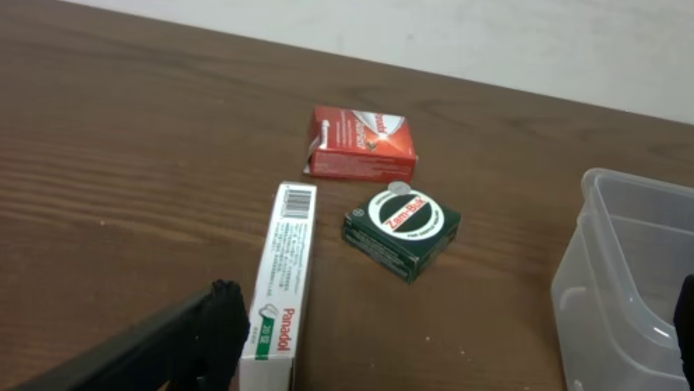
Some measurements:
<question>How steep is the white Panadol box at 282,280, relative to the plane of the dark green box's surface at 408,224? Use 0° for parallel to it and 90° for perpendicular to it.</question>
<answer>4°</answer>
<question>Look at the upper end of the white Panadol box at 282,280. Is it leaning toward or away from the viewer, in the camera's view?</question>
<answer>away from the viewer</answer>
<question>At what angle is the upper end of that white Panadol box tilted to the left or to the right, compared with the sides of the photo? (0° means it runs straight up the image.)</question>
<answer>to the right by 9°</answer>
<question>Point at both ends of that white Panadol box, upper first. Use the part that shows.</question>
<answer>298,183 and 264,390</answer>
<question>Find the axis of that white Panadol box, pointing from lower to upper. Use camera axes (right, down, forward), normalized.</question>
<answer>(0.01, -0.64, 0.77)</answer>
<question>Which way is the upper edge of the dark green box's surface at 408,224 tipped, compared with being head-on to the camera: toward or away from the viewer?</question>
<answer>away from the viewer</answer>
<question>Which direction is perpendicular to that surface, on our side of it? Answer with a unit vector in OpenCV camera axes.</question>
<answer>(0.09, -0.72, -0.69)</answer>
